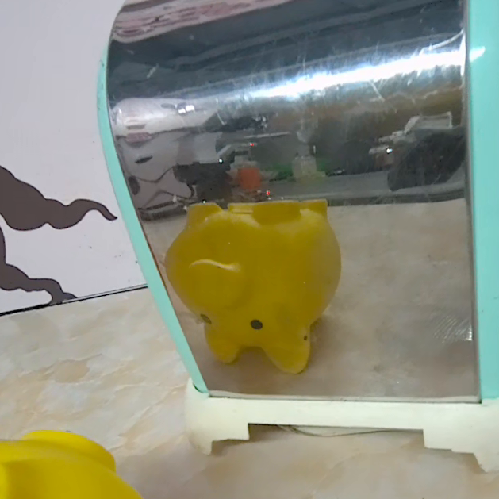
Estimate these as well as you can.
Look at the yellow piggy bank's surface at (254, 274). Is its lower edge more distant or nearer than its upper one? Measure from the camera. more distant
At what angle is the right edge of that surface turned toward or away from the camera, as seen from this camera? 24° toward
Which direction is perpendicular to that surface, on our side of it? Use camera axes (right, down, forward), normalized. (-0.37, 0.40, -0.84)
